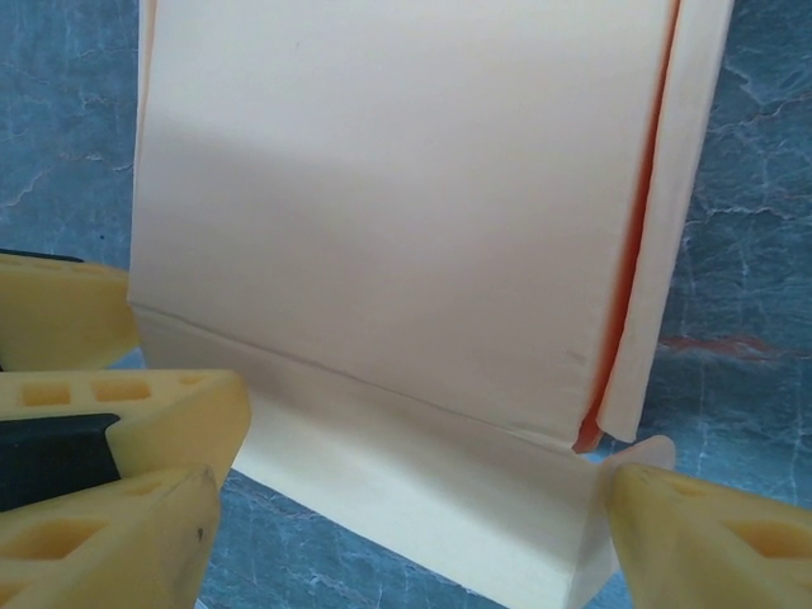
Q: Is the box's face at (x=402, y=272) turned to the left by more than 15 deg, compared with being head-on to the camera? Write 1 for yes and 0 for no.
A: 1
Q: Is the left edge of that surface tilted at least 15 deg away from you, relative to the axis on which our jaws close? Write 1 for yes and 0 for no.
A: 1
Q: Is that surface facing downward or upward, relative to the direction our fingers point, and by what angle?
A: 23 deg upward.
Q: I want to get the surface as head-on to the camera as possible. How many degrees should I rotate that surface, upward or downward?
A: 0 deg.
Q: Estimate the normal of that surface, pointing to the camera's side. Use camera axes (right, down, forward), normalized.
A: [-0.47, 0.05, -0.88]
